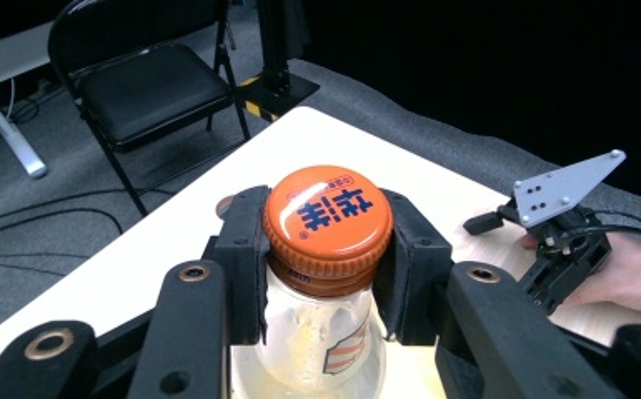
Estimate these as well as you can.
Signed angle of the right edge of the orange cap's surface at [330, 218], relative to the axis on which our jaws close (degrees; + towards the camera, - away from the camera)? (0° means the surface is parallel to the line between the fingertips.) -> 2
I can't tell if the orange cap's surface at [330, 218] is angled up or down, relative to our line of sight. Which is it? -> up
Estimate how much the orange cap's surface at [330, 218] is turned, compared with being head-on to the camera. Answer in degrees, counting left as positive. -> -4
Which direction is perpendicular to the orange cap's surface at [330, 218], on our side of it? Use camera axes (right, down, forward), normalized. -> (0.03, -0.69, -0.72)
